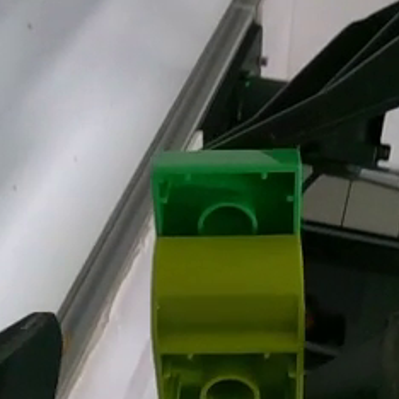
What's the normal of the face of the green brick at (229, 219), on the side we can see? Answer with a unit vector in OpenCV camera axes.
x=-0.07, y=0.45, z=-0.89
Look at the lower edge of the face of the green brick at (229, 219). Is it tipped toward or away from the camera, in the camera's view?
away
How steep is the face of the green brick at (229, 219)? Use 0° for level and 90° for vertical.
77°
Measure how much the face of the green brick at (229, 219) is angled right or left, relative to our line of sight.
2° left
